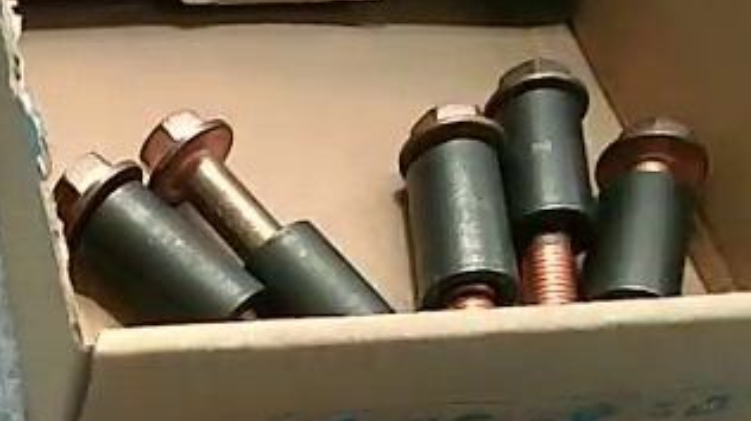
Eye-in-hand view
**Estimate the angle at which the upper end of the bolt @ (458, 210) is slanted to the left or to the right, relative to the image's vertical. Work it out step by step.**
Ends: upper (445, 104); lower (470, 311)
Result: To the left by 7°.

